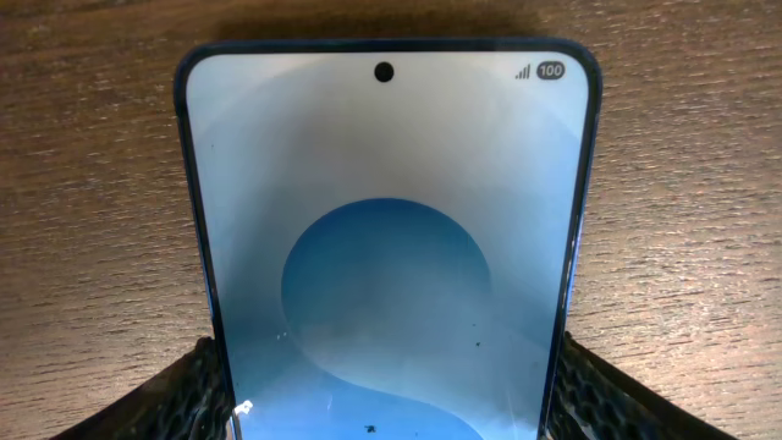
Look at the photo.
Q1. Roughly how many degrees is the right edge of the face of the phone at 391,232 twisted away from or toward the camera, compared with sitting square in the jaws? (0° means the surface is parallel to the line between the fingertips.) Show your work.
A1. Normal (right, down, forward): x=-0.01, y=0.34, z=-0.94
Line between the fingertips: x=1.00, y=0.01, z=0.00
Result: 0 deg

